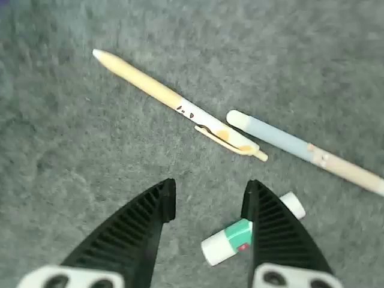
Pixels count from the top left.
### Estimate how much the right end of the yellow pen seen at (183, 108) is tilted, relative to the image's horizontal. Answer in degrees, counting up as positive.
-34

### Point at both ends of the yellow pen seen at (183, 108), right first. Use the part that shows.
(265, 162) and (93, 48)

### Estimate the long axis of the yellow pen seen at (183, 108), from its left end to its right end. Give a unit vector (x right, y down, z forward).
x=0.83, y=0.54, z=0.12

